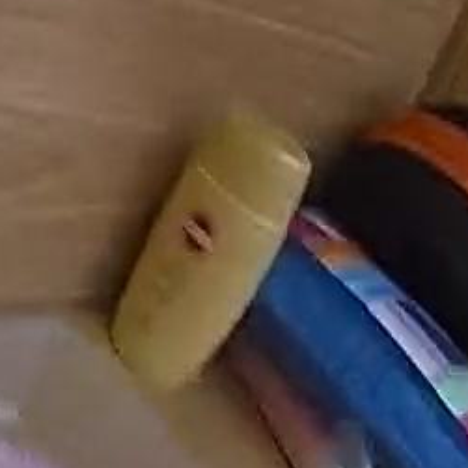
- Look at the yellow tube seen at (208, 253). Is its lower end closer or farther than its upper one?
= Farther
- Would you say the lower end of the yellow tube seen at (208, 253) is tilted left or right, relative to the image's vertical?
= Left
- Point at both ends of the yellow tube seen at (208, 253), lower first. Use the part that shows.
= (145, 385) and (267, 118)
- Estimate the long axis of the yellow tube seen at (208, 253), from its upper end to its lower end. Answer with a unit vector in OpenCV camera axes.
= (-0.42, 0.85, 0.33)
